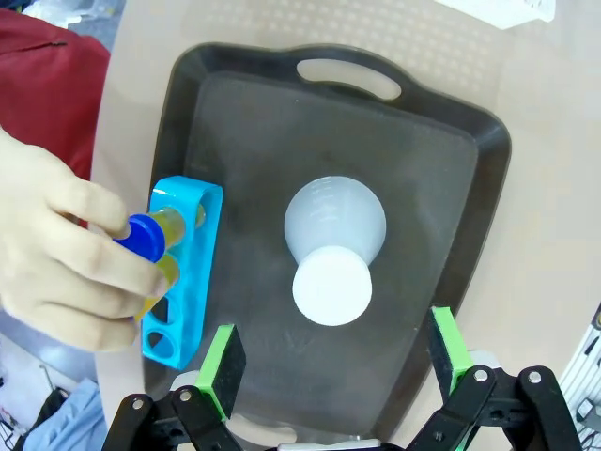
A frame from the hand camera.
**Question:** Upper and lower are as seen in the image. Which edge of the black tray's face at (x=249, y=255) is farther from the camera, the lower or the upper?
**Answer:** the lower edge

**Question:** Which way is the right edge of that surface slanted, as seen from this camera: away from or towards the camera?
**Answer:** towards the camera

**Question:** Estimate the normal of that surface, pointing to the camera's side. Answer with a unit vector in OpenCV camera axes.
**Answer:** x=-0.11, y=0.24, z=-0.97

